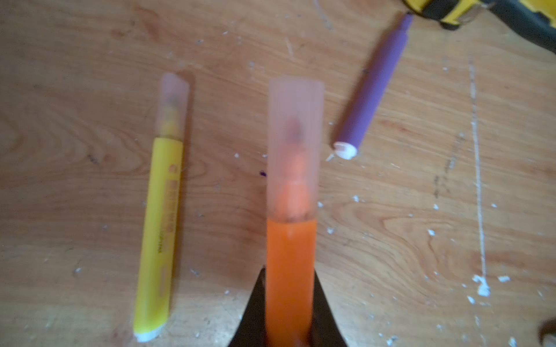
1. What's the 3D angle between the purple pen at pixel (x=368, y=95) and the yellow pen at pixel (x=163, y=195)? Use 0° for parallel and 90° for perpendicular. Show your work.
Ends: upper (x=407, y=13); lower (x=339, y=156)
Axis, lower to upper (right, down, forward): (0.49, -0.86, 0.16)
Other ends: upper (x=176, y=75); lower (x=147, y=340)
Other axis, lower to upper: (0.04, -0.99, 0.10)
Result: 27°
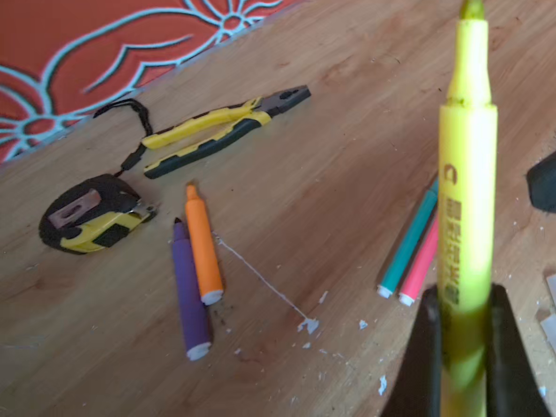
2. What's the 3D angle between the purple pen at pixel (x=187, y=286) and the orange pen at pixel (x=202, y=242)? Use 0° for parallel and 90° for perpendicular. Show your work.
Ends: lower (x=200, y=358); upper (x=175, y=218)
Axis, upper to lower (right, down, forward): (0.31, 0.80, -0.51)
Other ends: upper (x=190, y=184); lower (x=214, y=303)
Other axis, lower to upper: (-0.30, -0.80, 0.52)
Result: 1°
